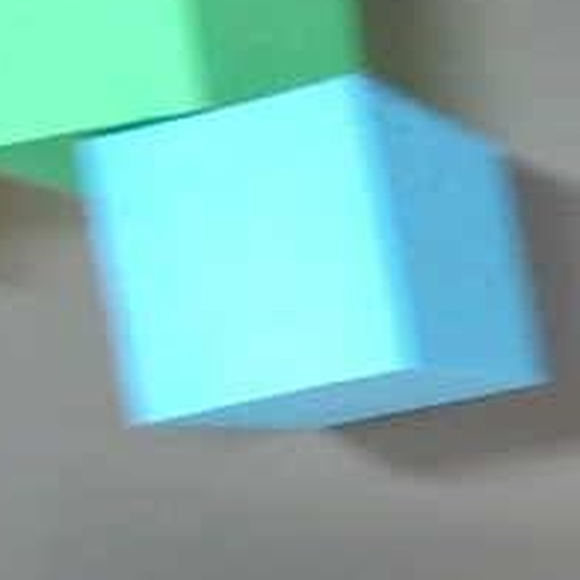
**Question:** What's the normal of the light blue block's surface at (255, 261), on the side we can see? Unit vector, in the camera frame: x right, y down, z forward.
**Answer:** x=-0.57, y=-0.10, z=-0.82

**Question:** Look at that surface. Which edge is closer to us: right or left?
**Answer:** the right edge

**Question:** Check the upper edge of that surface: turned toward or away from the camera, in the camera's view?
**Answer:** away from the camera

